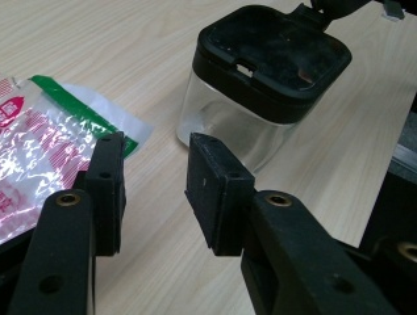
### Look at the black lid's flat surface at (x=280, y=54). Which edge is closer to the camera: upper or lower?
Lower.

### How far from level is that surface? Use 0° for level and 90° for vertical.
1°.

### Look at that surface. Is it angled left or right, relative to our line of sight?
Right.

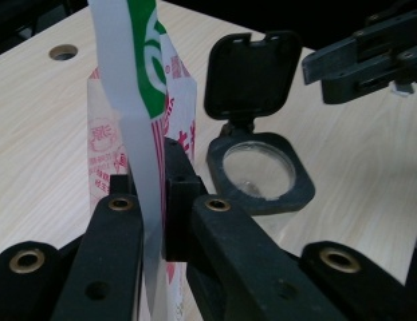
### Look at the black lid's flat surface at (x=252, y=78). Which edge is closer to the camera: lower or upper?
Upper.

